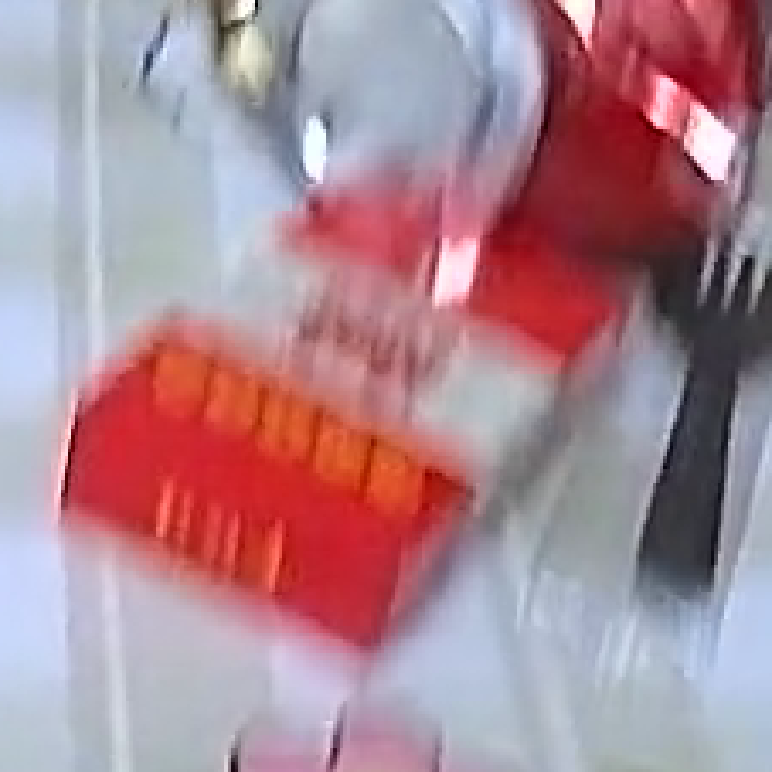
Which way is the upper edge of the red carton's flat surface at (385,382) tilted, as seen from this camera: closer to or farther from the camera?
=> Farther
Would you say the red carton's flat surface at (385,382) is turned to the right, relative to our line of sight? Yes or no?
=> Yes
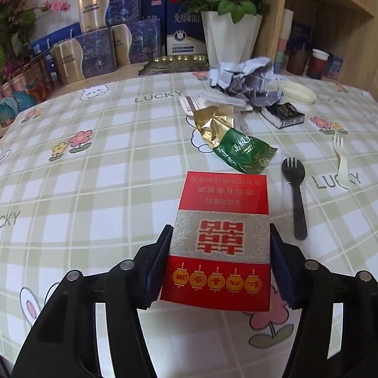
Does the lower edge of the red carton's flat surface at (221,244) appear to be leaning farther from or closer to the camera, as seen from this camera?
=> Closer
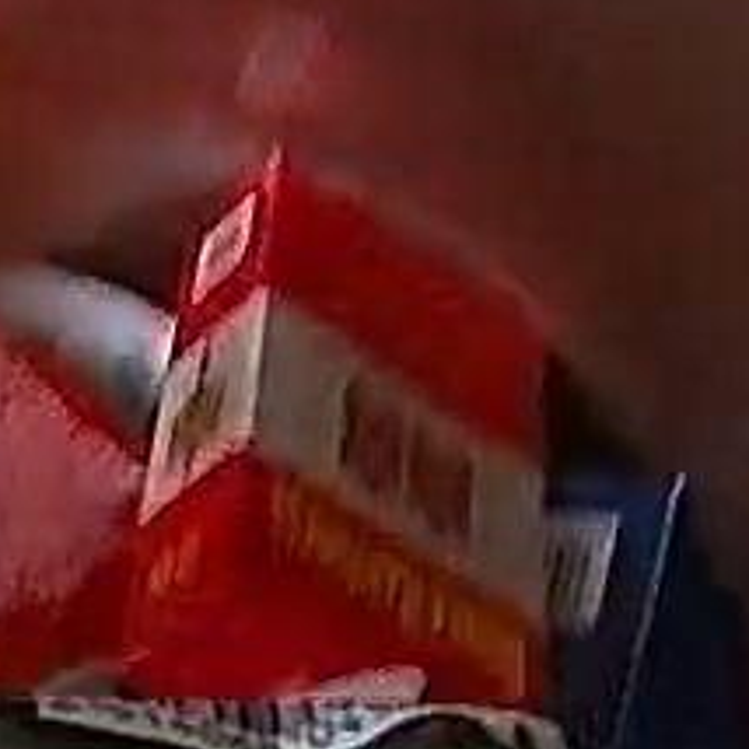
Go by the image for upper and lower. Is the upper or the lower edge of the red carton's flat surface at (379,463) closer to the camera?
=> Lower
